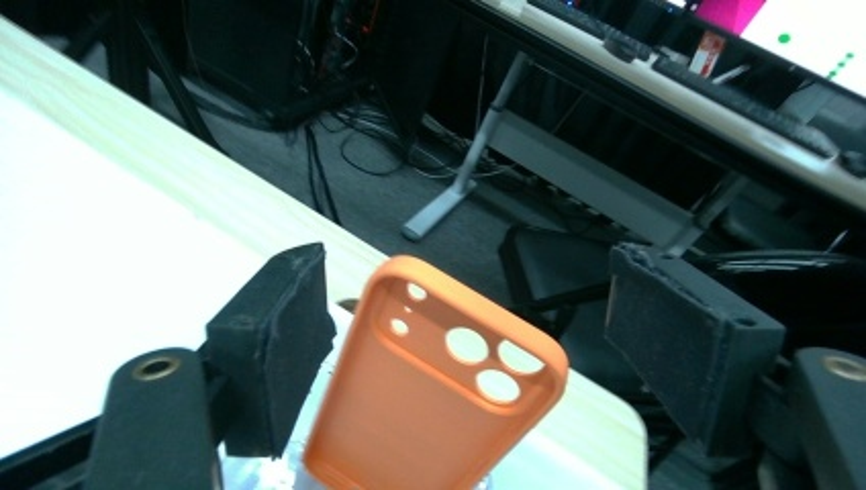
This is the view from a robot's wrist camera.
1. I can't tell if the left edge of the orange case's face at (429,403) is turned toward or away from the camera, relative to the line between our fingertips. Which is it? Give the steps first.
Normal (right, down, forward): x=-0.34, y=0.42, z=-0.84
Line between the fingertips: x=1.00, y=0.01, z=0.01
Result: Away from the camera
